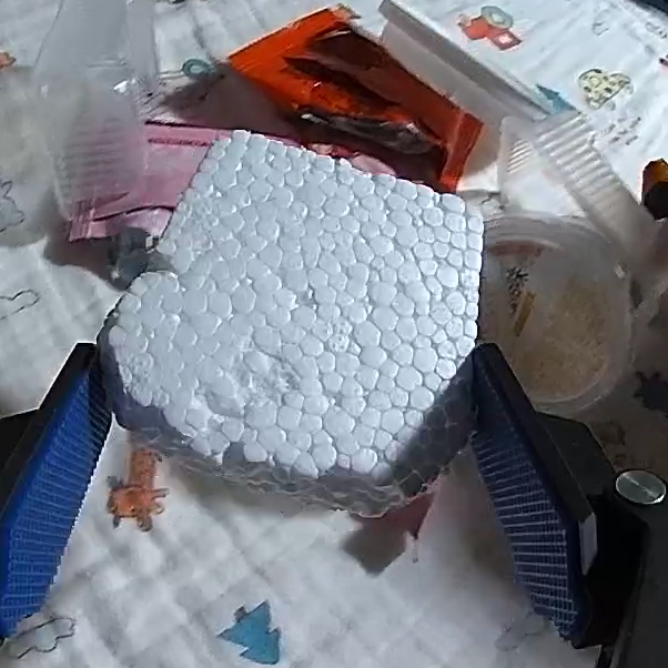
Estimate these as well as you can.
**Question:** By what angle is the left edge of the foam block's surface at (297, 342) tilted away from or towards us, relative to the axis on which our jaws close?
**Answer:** 4 degrees towards us

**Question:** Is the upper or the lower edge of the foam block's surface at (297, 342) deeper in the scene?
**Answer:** The upper edge

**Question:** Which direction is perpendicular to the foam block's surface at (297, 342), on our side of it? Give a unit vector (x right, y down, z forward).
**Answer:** (0.15, -0.43, -0.89)

